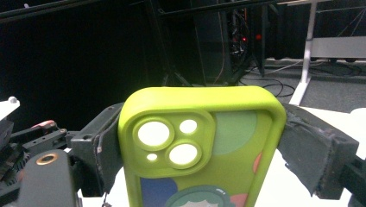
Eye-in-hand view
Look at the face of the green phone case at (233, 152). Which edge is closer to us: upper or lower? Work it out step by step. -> Normal (right, down, forward): (0.12, 0.40, -0.91)
Result: Upper.
